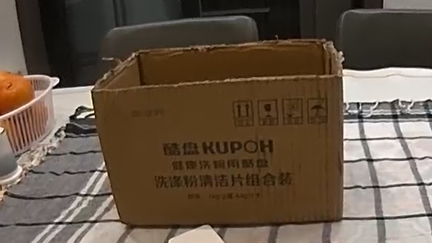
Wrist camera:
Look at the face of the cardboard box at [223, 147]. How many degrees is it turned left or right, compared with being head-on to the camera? 9 degrees left
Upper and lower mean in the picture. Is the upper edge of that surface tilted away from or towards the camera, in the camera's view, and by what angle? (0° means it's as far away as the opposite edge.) 27 degrees towards the camera
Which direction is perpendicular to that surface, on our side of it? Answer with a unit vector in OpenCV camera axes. [-0.17, 0.40, -0.90]
